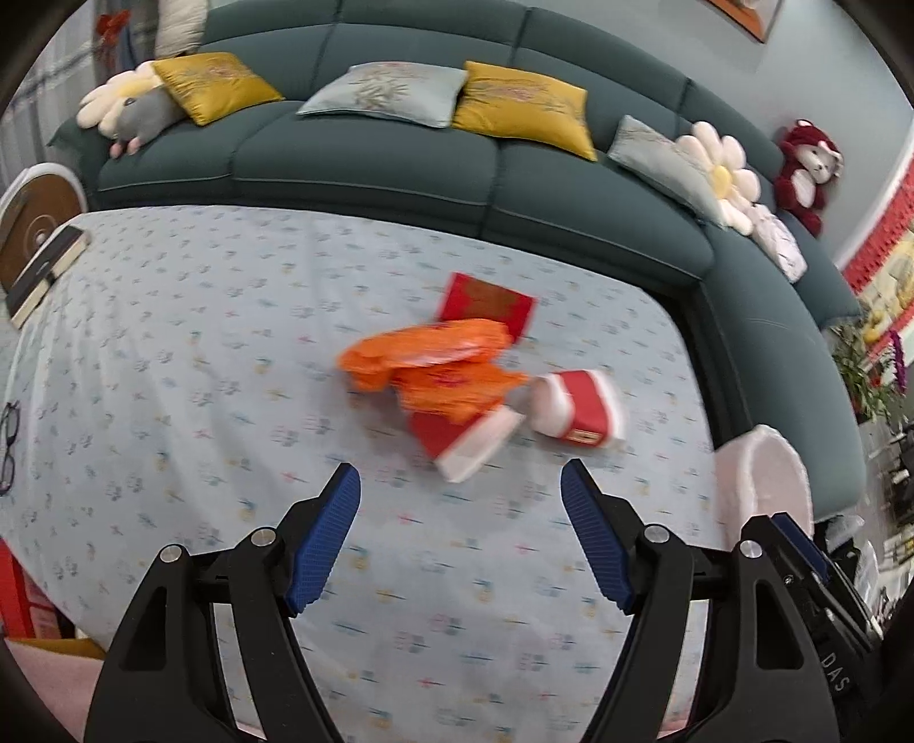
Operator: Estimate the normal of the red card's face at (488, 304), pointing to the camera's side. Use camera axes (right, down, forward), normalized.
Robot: [-0.02, 0.41, -0.91]
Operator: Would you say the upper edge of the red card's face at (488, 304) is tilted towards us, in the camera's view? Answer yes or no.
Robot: Yes
